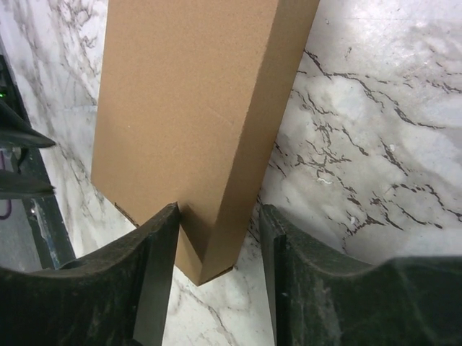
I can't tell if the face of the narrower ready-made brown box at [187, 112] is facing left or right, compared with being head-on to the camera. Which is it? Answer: left
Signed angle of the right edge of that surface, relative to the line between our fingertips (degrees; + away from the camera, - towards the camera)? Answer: -41
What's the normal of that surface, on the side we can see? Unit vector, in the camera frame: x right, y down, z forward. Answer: (-0.64, 0.09, -0.76)
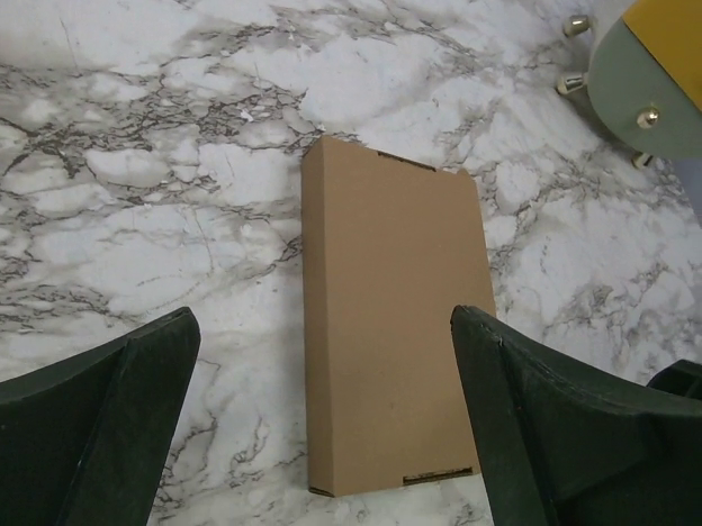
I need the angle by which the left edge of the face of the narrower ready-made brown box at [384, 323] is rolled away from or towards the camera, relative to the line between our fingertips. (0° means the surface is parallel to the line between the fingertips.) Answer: towards by 29°
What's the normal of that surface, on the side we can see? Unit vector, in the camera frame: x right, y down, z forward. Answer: (0.50, -0.29, -0.81)
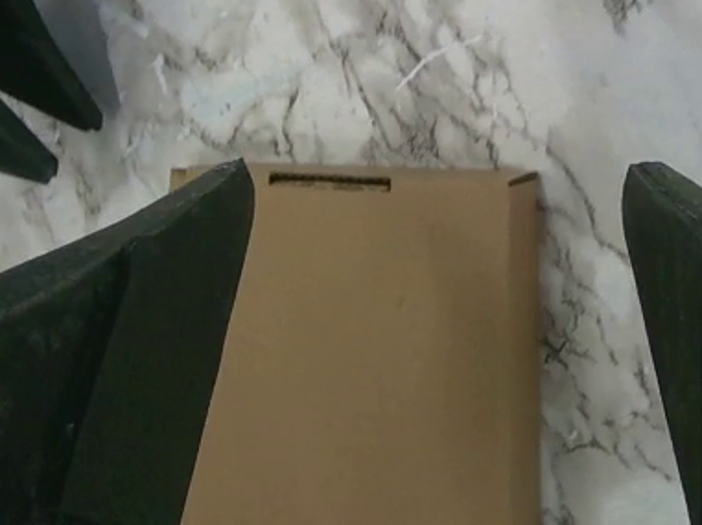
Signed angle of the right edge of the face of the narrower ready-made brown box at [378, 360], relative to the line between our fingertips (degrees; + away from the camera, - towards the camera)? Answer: -25
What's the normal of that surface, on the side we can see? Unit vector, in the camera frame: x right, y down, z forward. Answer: (-0.54, 0.18, -0.82)
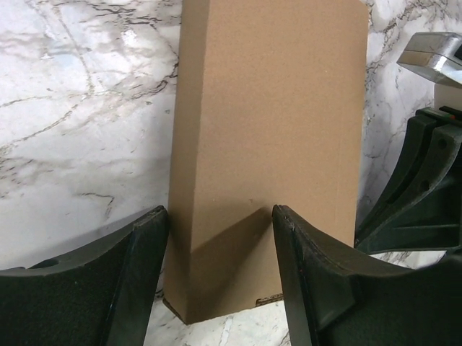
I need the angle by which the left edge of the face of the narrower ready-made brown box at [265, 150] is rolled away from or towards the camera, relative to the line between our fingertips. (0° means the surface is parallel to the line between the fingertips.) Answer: towards by 32°
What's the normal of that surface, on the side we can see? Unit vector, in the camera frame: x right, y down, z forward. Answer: (0.52, 0.03, -0.85)
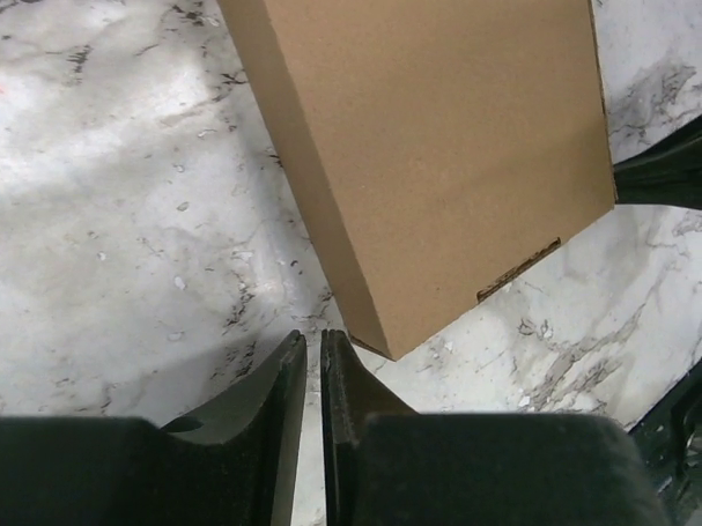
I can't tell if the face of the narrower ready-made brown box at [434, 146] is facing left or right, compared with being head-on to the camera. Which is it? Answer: right
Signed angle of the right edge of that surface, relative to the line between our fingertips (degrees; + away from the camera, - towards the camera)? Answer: 28
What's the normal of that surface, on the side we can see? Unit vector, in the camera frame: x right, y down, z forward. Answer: (0.50, 0.10, -0.86)
